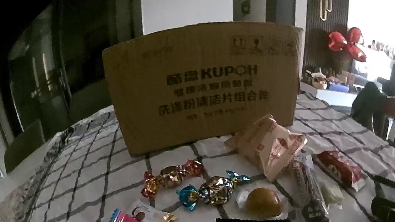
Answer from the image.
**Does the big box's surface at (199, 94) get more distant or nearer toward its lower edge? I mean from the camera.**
more distant

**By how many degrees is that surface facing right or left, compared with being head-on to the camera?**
right by 7 degrees

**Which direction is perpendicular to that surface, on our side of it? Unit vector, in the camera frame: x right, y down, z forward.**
[0.12, 0.34, -0.93]

